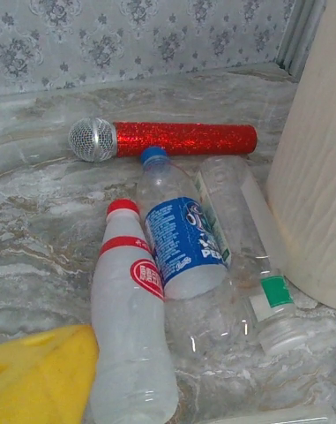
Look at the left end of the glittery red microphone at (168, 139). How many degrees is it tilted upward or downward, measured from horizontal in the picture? 0°
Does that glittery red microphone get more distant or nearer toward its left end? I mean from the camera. nearer
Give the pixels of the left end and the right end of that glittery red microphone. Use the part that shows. (68, 139) and (257, 139)
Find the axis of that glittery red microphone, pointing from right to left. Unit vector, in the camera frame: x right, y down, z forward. [-0.95, 0.10, -0.30]
